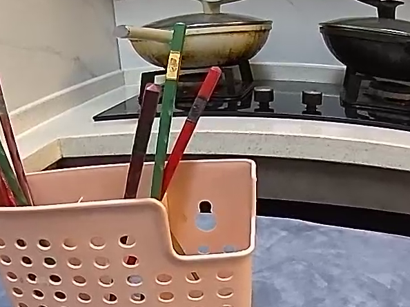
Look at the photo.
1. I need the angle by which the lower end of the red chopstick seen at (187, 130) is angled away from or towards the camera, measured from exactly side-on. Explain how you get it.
Ends: lower (158, 195); upper (217, 66)
Axis, upper to lower (right, down, forward): x=-0.41, y=0.91, z=0.05
Result: 1° away from the camera
